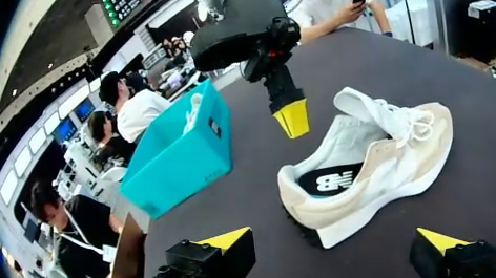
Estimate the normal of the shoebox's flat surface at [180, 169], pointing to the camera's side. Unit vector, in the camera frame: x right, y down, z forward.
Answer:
x=0.11, y=0.53, z=-0.84
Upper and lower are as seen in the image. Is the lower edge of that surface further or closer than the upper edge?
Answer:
further
